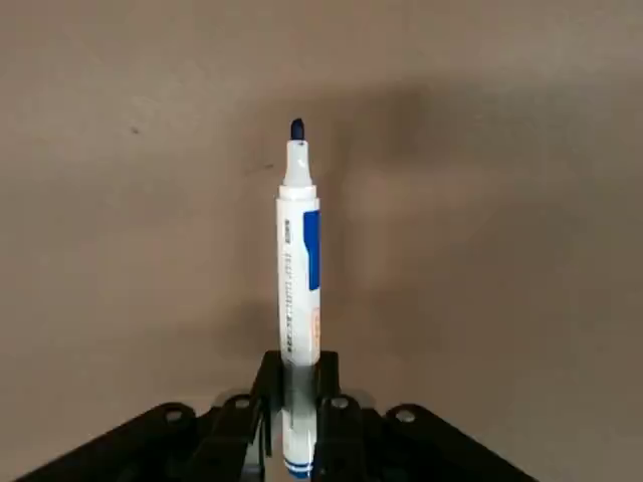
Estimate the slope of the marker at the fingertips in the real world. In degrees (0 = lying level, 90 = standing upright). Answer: 6°
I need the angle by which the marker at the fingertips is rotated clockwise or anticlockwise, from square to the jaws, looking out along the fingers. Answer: 0°
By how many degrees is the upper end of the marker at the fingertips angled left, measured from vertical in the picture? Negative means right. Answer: 1
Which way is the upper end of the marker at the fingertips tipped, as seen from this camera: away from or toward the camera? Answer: Toward the camera
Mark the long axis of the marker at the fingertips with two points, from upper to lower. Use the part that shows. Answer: <295, 118> and <300, 477>
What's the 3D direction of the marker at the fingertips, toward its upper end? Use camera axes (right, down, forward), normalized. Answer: [0.00, -0.99, -0.16]
